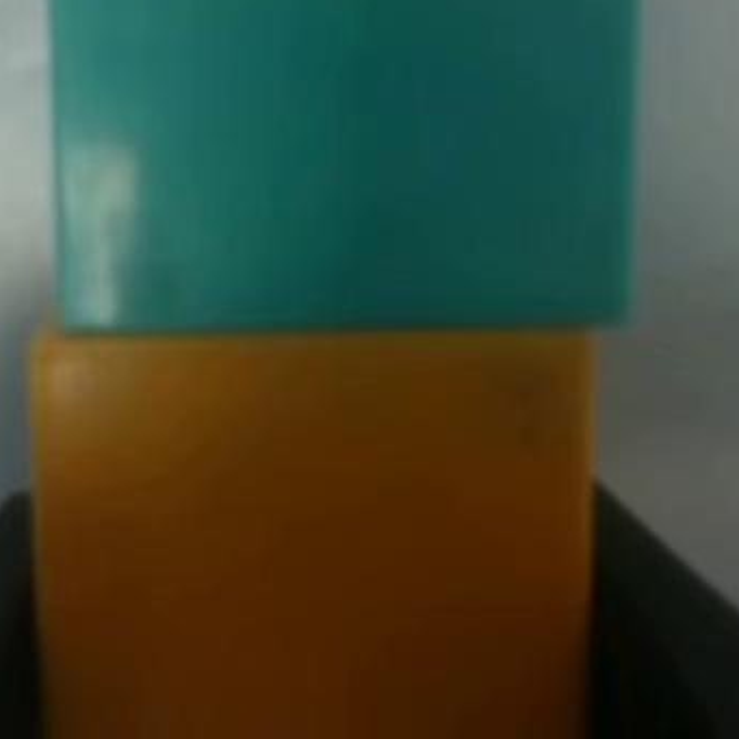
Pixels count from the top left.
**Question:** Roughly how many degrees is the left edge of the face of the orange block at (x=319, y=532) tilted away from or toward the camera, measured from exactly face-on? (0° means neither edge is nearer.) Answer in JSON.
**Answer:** {"direction": "toward", "degrees": 5}

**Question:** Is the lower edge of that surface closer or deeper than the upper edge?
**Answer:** deeper

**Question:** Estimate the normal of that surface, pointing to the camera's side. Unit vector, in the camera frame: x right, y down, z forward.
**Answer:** x=0.12, y=0.29, z=-0.95

